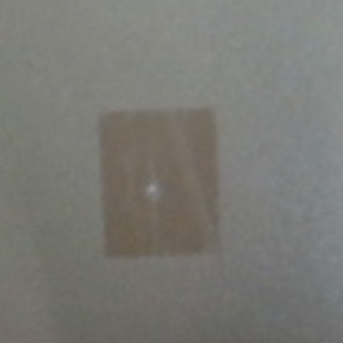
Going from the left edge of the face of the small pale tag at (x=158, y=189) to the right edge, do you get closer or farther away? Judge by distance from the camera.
closer
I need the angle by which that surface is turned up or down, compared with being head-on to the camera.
up by 10°
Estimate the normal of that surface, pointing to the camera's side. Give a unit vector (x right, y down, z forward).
x=-0.16, y=-0.19, z=-0.97
